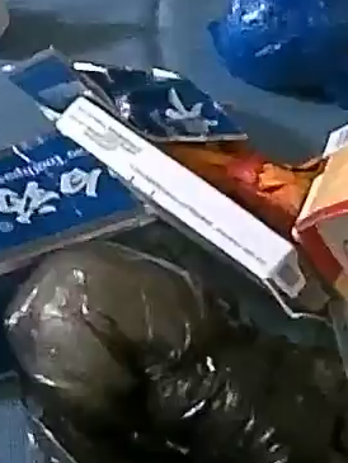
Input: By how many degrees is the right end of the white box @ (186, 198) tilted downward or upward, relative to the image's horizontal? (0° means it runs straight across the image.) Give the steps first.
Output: Ends: right (308, 290); left (62, 107)
Result: 37 deg down
